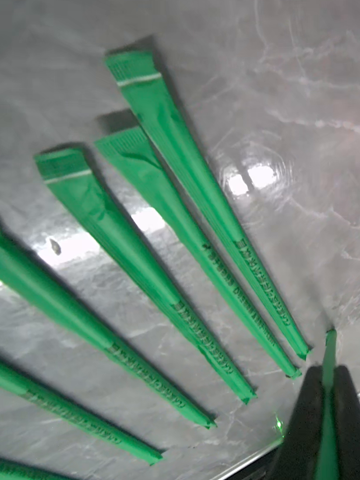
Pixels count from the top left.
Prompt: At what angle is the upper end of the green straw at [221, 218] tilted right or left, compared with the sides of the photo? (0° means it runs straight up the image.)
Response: 31 degrees left

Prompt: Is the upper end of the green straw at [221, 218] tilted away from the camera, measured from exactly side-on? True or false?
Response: false

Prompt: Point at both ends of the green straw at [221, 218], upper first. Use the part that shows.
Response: [120, 51] and [306, 357]

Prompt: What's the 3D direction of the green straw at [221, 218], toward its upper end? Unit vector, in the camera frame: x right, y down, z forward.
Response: (-0.50, -0.63, -0.60)

